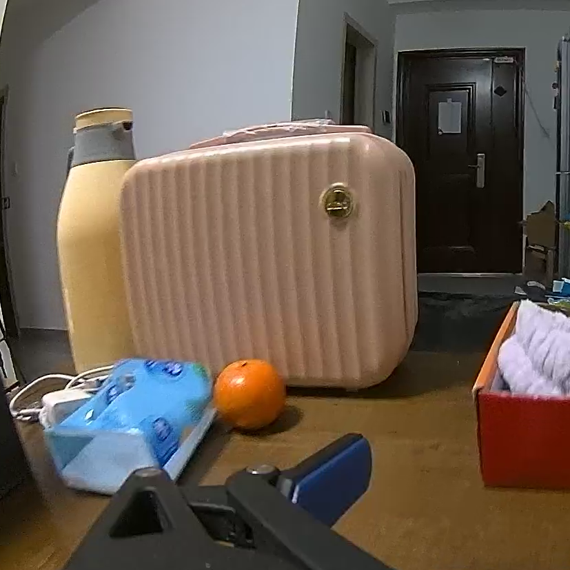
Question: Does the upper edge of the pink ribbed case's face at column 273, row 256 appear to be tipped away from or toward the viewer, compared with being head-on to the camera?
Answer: toward

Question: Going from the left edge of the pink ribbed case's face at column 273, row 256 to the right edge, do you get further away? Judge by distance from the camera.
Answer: no

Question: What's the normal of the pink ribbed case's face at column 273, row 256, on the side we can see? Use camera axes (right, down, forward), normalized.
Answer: x=-0.38, y=0.21, z=-0.90

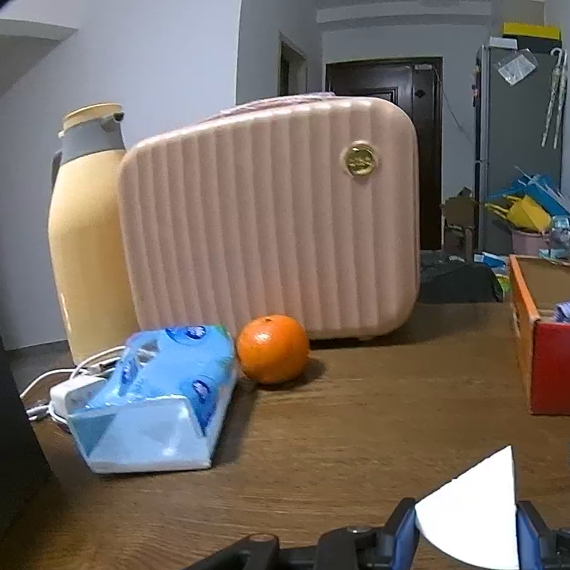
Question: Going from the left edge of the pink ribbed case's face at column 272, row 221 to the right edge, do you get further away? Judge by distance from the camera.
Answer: no

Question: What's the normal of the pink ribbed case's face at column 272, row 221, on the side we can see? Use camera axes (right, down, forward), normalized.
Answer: x=-0.24, y=0.26, z=-0.94

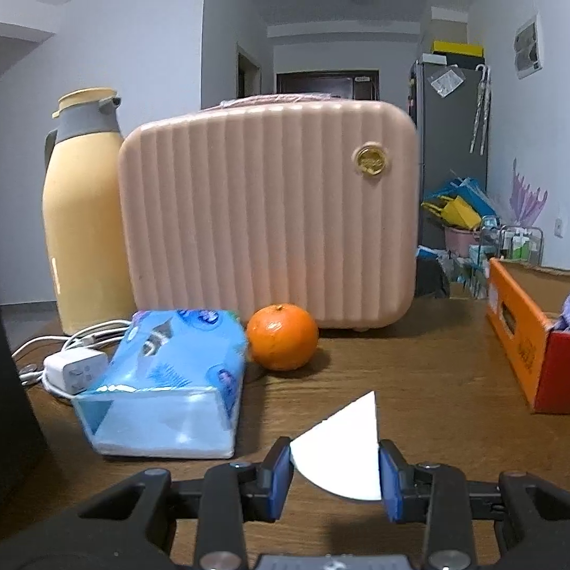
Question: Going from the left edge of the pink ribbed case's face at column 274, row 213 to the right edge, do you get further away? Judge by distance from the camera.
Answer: no

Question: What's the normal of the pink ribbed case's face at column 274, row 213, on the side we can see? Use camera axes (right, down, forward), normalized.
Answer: x=-0.14, y=0.29, z=-0.95

